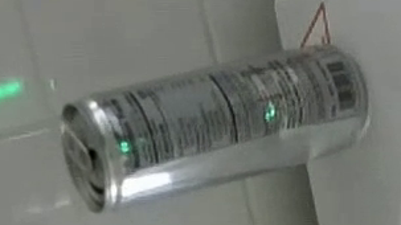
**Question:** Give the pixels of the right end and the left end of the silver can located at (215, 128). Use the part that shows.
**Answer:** (366, 90) and (66, 165)

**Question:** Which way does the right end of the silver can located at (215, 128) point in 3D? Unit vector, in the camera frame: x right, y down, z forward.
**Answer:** [0.88, -0.21, 0.44]

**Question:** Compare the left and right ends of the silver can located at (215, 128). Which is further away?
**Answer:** right

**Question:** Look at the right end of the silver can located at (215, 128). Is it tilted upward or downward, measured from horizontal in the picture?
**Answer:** up

